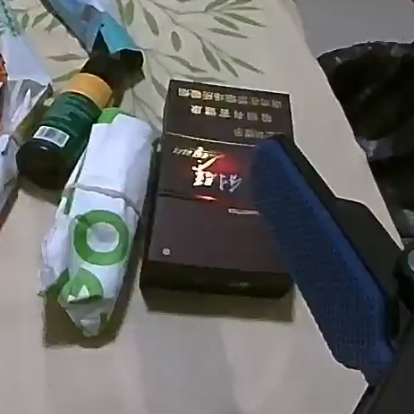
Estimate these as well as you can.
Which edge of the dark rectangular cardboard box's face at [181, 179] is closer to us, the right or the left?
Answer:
left
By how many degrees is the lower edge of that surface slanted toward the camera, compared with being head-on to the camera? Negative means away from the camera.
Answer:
37
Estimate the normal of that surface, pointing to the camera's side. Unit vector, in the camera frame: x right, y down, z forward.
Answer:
(0.21, -0.55, -0.81)
